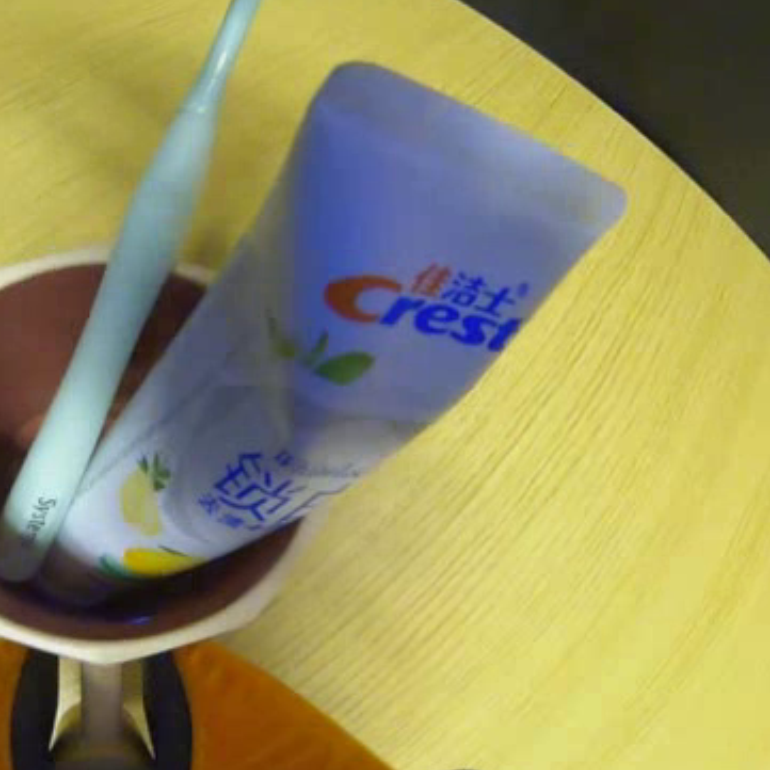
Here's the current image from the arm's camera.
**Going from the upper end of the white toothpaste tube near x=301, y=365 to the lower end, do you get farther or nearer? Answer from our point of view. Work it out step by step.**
Ends: lower x=61, y=599; upper x=511, y=112
Axis, upper to lower (right, down, forward): x=-0.58, y=0.60, z=0.56
Result: Farther.

